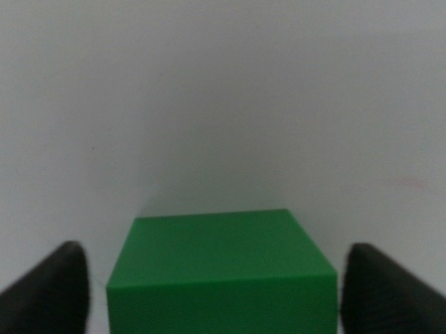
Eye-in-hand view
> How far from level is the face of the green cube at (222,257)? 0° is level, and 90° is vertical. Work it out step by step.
Normal (right, down, forward): (-0.01, -0.98, -0.19)
Up: (0.09, 0.17, -0.98)
Result: 89 deg.
